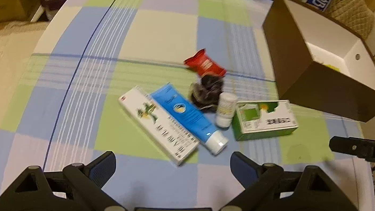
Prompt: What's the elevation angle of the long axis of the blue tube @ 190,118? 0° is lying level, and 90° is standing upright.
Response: 14°.

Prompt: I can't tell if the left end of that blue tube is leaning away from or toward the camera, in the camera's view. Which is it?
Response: Away.

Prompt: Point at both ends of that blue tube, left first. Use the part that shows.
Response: 156,86 and 223,149

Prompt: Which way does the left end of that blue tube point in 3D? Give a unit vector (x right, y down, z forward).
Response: [-0.65, -0.59, 0.49]

